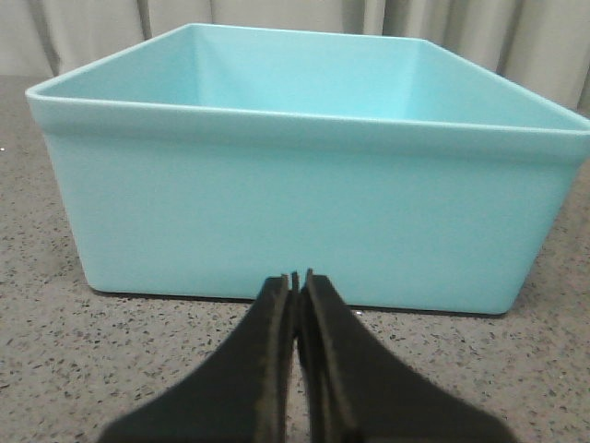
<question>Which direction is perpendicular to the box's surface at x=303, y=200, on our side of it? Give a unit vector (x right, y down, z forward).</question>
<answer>x=-0.01, y=0.56, z=-0.83</answer>
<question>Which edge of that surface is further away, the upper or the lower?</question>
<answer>The lower edge</answer>
